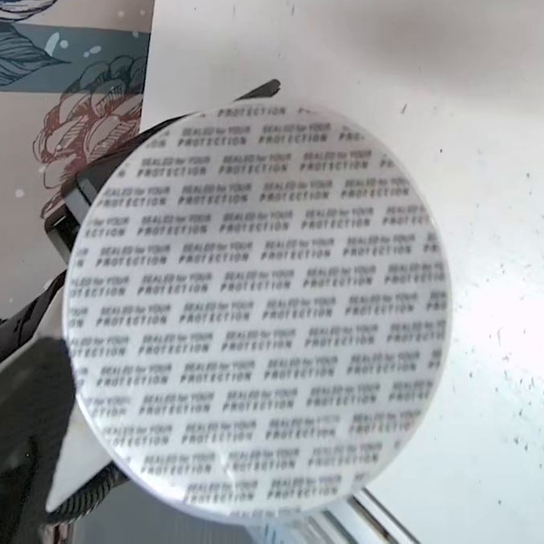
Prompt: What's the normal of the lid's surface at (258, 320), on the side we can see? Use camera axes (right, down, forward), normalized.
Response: (-0.10, 0.27, -0.96)

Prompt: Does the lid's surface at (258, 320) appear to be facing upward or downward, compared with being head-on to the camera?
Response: Down

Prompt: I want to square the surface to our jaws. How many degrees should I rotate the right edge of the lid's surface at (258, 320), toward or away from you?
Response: Turn it 1 deg toward me

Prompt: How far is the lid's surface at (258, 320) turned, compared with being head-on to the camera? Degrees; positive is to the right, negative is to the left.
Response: -7

